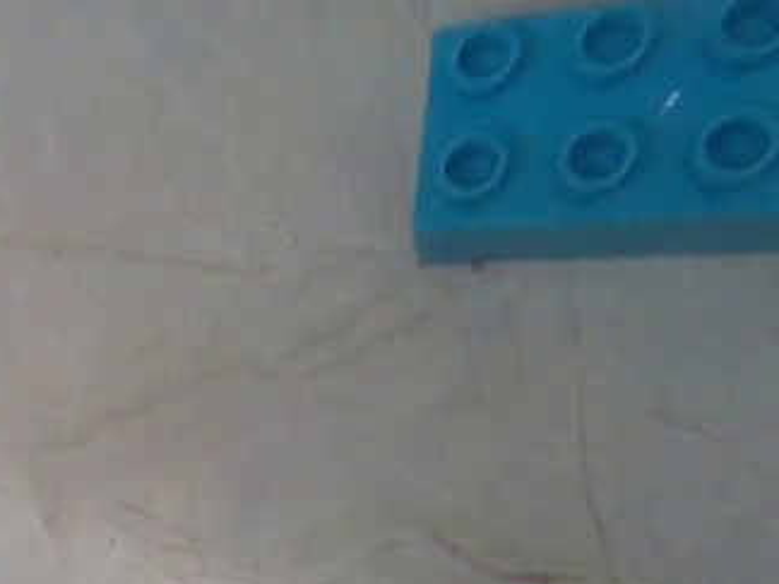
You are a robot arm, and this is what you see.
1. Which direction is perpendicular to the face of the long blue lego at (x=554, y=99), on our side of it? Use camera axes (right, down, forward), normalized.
[-0.08, -0.26, -0.96]
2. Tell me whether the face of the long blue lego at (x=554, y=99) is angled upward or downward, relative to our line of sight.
Up
